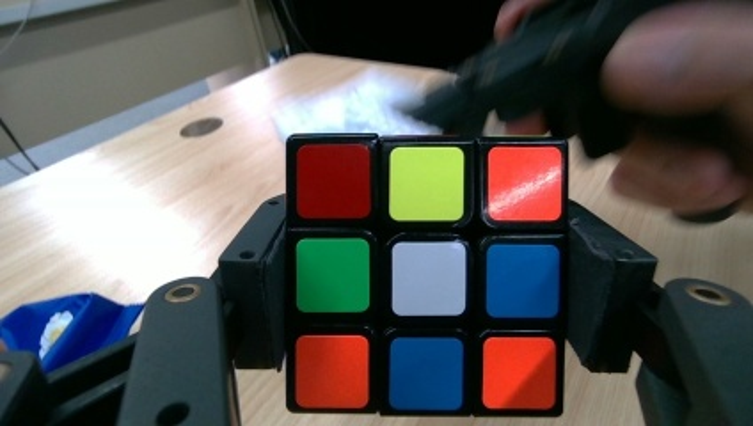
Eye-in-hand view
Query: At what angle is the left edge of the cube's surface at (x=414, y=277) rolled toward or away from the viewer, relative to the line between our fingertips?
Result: 2° away
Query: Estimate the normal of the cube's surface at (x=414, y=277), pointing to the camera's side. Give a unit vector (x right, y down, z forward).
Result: x=-0.03, y=0.02, z=-1.00
